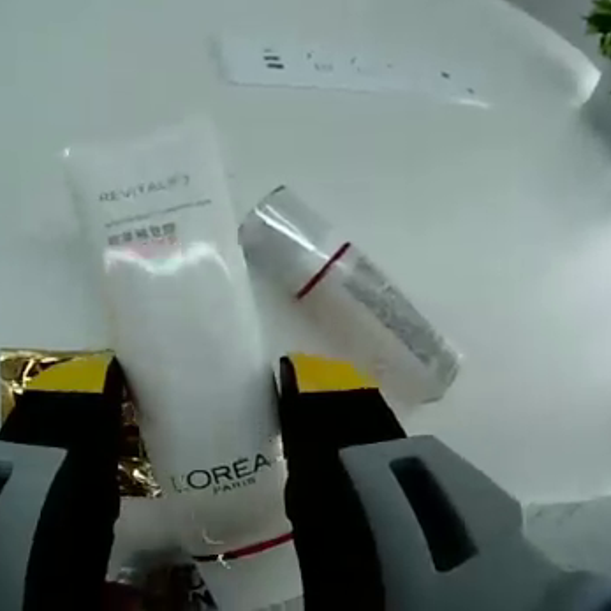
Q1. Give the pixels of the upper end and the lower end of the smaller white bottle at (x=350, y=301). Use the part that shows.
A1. (x=255, y=206) and (x=439, y=396)

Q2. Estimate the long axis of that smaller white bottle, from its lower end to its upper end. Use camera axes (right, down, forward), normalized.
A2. [-0.70, -0.72, -0.04]

